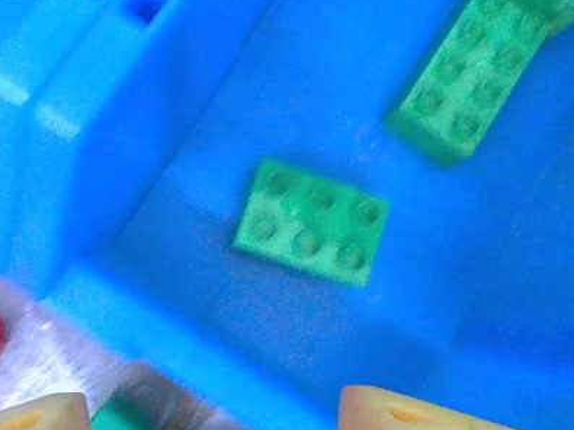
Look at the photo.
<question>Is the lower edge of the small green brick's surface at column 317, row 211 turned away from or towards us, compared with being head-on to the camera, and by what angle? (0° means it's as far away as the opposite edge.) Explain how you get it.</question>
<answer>Normal (right, down, forward): x=0.13, y=-0.11, z=-0.99
Result: Towards us by 7°</answer>
